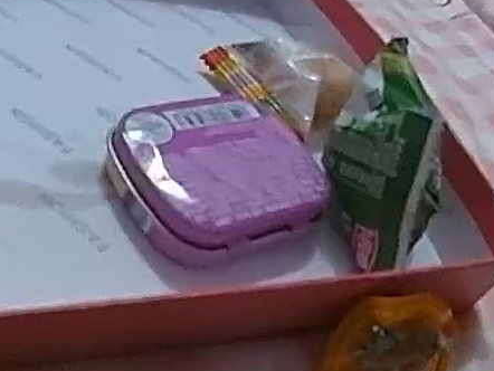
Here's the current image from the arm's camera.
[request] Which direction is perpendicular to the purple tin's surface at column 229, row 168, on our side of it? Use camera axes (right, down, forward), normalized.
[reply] x=0.41, y=-0.64, z=-0.65
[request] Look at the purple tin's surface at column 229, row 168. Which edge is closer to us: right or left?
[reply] Left.
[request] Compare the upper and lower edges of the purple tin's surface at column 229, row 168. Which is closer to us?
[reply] Lower.
